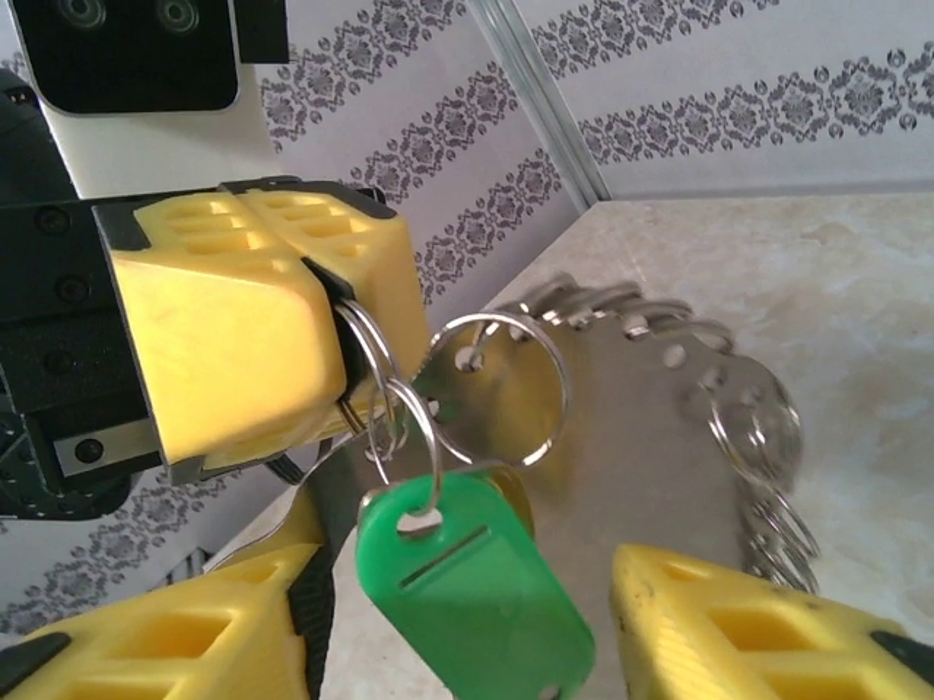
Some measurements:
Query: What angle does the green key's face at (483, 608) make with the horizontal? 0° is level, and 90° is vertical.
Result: 80 degrees.
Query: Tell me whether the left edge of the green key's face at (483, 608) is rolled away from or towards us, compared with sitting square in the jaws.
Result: Towards.
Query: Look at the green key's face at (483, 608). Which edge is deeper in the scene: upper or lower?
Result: Lower.
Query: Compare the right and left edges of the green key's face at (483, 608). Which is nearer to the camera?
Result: Left.
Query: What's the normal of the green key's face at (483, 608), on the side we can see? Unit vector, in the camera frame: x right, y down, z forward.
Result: [0.18, 0.23, -0.96]
